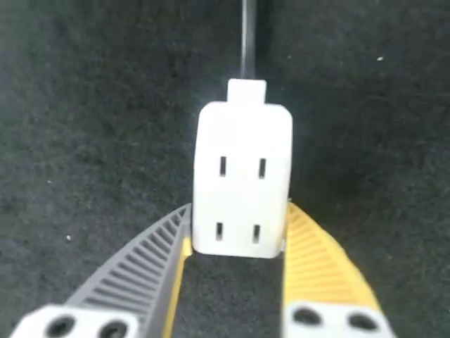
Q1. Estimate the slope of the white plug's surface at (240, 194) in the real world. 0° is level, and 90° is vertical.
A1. 2°

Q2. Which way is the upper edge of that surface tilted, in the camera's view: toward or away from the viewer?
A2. toward the viewer

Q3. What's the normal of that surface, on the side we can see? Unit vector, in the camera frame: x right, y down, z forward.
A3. (-0.10, 0.32, -0.94)

